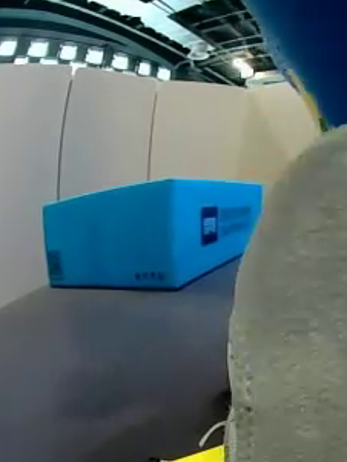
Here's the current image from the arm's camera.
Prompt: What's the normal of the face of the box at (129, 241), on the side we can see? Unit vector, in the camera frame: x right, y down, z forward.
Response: x=-0.53, y=0.14, z=-0.84

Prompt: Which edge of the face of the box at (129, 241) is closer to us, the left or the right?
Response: the right edge

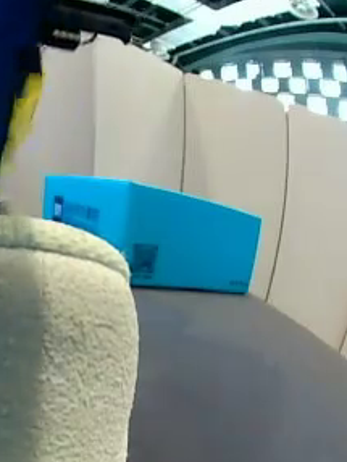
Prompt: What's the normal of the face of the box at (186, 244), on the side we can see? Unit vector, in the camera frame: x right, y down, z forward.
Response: x=0.62, y=0.19, z=-0.77

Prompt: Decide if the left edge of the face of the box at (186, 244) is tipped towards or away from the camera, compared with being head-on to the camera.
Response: towards the camera

